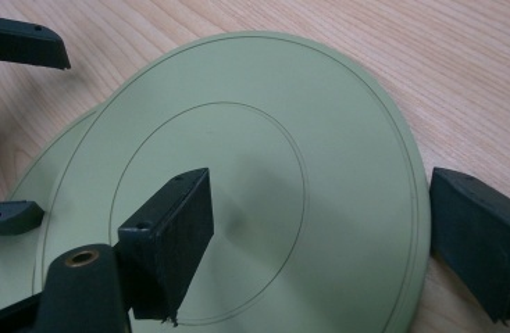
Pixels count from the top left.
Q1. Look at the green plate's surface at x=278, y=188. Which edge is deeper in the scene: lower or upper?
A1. Upper

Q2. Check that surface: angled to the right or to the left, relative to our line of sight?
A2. Left

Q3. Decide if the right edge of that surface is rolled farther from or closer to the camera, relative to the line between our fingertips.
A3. Closer

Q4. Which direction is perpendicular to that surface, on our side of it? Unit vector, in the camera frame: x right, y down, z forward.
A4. (-0.37, -0.29, -0.88)

